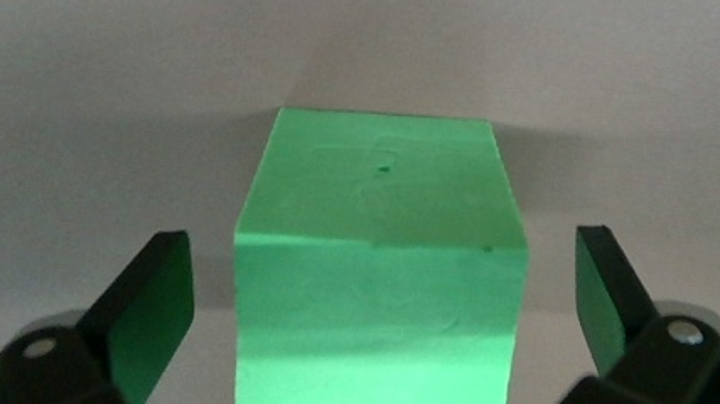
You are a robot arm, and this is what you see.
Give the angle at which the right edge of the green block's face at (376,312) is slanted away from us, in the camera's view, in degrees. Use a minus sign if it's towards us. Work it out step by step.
Normal (right, down, forward): x=-0.05, y=0.52, z=-0.86
Result: -1

